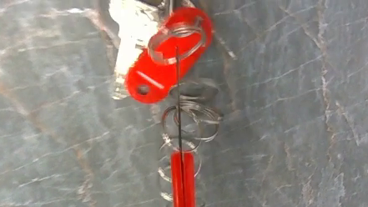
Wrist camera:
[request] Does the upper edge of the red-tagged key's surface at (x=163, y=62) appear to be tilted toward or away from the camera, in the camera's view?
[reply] toward the camera
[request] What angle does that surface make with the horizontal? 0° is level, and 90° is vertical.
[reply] 3 degrees
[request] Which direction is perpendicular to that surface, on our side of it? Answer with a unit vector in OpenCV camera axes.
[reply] (0.10, 0.45, -0.89)
